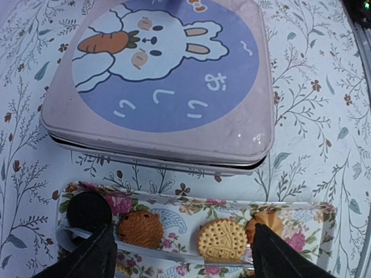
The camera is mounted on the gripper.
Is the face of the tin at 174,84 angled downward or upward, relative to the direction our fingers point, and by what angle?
Upward by 41°
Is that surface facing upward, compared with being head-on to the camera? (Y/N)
Y
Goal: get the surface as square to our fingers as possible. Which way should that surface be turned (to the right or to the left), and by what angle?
Turn it to the left by 3°
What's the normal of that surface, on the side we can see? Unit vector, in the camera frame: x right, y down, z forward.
x=0.04, y=-0.26, z=-0.96
